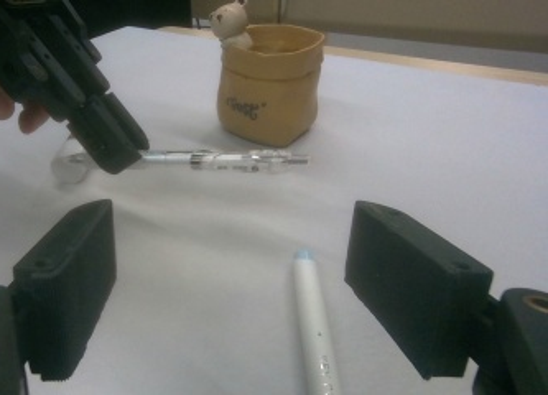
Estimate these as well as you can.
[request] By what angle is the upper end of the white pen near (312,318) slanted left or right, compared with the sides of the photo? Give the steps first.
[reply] Ends: upper (302,250); lower (323,394)
Result: Left by 8 deg
